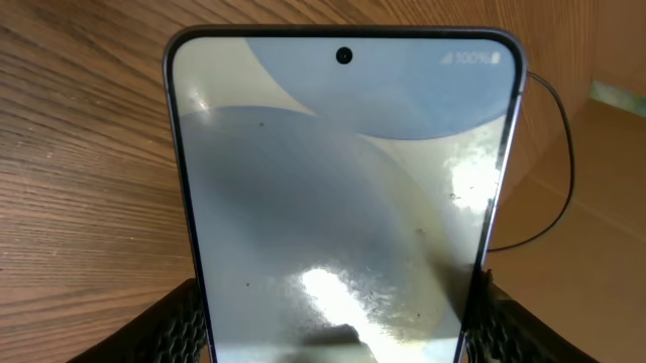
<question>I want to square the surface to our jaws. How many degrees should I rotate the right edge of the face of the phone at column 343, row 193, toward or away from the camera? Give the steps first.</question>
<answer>Normal (right, down, forward): x=-0.01, y=0.37, z=-0.93
Line between the fingertips: x=1.00, y=0.01, z=0.00
Result: 0 deg</answer>
